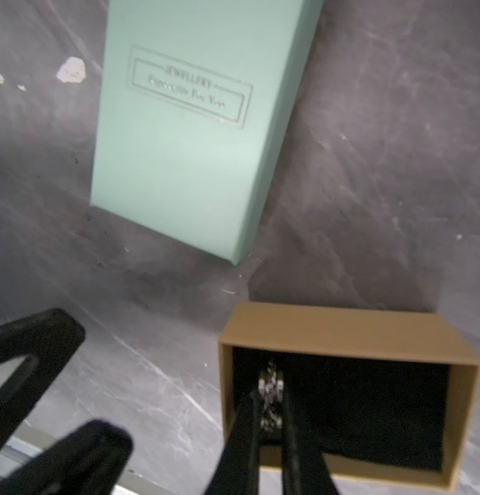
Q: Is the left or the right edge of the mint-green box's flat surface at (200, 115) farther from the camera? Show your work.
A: Normal (right, down, forward): (-0.26, 0.29, -0.92)
Result: left
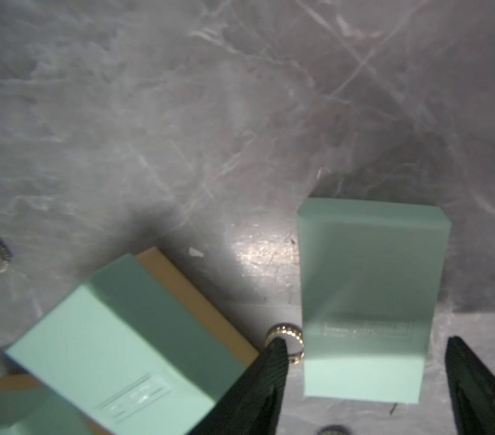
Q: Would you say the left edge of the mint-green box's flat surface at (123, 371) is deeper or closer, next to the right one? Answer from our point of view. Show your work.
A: Normal (right, down, forward): (-0.42, 0.34, -0.84)
Result: deeper
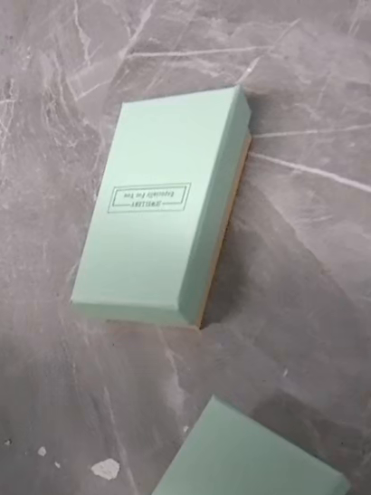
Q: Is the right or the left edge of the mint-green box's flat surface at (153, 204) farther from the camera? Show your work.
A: Normal (right, down, forward): (-0.38, -0.46, -0.81)
Result: left
